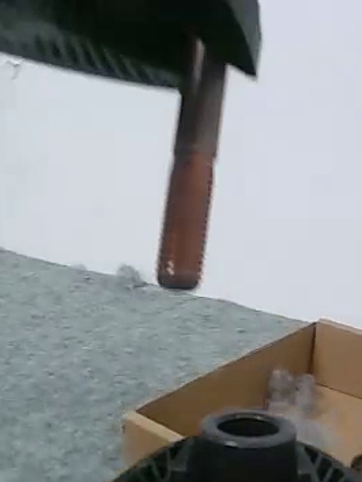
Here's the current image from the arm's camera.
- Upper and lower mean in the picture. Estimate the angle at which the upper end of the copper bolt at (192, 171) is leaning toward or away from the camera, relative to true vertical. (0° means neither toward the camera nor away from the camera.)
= 14° away from the camera
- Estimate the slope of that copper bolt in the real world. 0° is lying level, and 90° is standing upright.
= 74°
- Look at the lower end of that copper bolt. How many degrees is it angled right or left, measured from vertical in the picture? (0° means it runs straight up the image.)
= 7° left
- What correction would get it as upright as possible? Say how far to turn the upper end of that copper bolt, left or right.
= Turn it 7° left
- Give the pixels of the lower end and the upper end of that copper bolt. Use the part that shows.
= (178, 289) and (207, 42)
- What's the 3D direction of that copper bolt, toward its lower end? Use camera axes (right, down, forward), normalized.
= x=-0.13, y=0.99, z=-0.01
